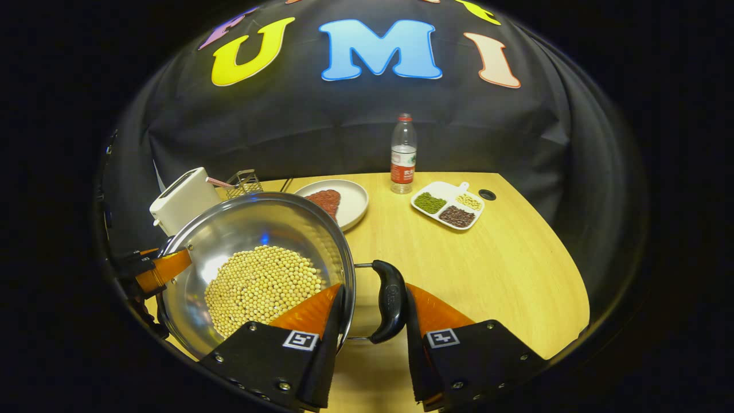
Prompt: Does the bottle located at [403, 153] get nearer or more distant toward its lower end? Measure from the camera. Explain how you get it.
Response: Ends: lower [401, 193]; upper [405, 113]
Axis, upper to lower (right, down, forward): x=0.02, y=0.88, z=0.47
Result: More distant

